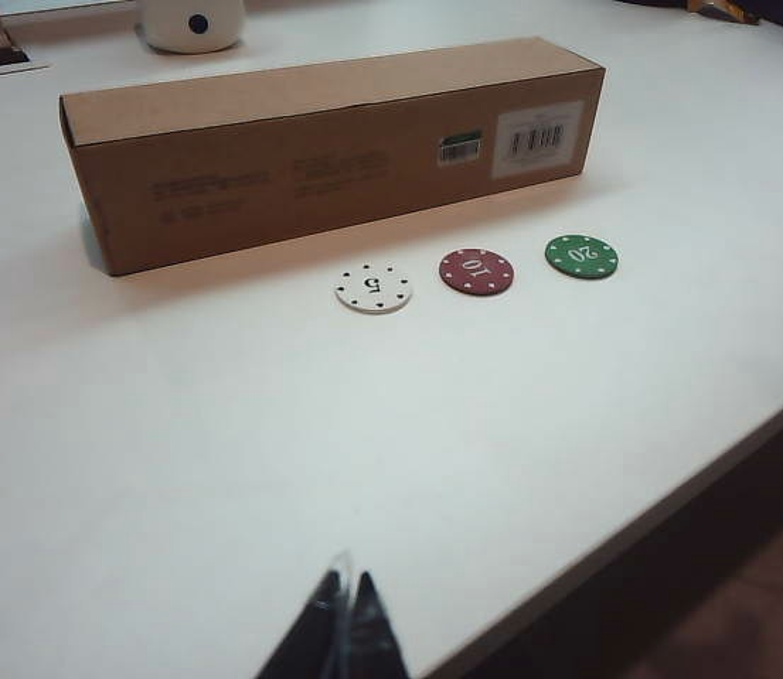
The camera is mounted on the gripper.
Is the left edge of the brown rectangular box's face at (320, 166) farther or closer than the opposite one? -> Closer.
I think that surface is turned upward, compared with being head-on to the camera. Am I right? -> No.
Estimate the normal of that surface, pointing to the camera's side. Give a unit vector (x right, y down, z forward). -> [0.44, 0.58, -0.69]
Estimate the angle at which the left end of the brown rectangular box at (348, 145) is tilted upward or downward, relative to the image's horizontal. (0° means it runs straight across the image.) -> 11° down.
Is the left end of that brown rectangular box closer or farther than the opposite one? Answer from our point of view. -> Closer.
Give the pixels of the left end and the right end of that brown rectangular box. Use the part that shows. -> (83, 195) and (605, 95)
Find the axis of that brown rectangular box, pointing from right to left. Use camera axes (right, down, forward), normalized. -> [-0.90, 0.29, -0.34]
